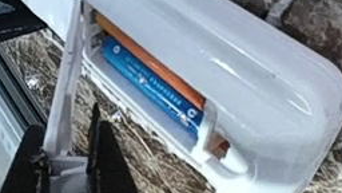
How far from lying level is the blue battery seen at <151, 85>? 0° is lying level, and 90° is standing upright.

3 degrees

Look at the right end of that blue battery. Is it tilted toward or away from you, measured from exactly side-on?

toward me

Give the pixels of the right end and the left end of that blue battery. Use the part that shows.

<202, 128> and <102, 42>

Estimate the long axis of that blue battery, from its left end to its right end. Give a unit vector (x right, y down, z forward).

(0.66, 0.57, -0.49)

